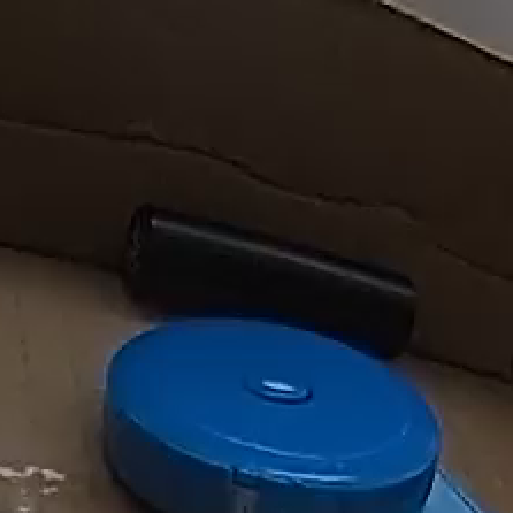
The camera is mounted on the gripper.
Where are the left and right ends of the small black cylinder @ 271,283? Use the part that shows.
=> 124,255 and 418,315
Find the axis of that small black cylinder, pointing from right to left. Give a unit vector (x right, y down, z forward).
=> x=-0.93, y=-0.15, z=-0.33
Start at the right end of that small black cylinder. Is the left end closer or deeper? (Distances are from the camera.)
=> Closer.
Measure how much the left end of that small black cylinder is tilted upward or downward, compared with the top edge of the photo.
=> 12° up.
